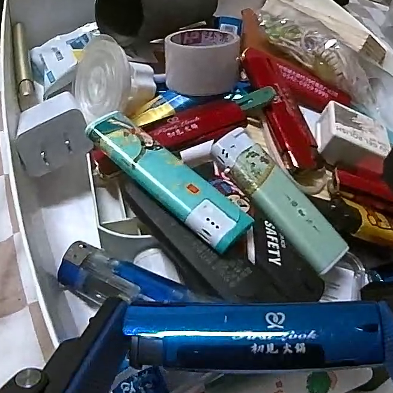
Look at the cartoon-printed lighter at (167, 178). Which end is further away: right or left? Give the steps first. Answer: Ends: right (239, 240); left (96, 116)
Axis, left to right (right, down, forward): x=0.73, y=0.62, z=-0.29
Result: Left
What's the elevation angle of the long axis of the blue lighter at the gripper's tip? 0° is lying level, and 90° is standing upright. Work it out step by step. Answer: Ends: right (390, 333); left (123, 333)
Axis, left to right (right, down, forward): x=0.98, y=-0.01, z=-0.18
Up: x=0.11, y=-0.55, z=-0.83
Result: 15°
